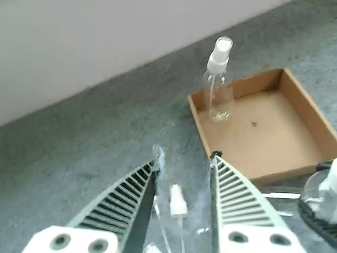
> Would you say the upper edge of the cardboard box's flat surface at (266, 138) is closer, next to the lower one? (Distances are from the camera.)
Nope
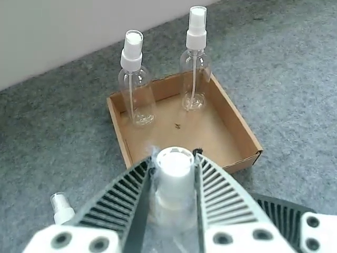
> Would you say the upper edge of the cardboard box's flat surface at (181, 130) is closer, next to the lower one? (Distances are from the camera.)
Nope
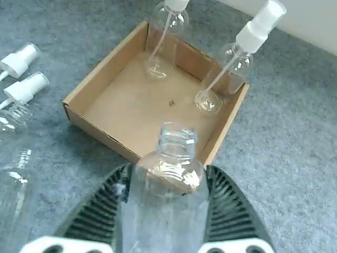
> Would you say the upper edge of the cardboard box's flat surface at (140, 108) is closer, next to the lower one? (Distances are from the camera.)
Nope
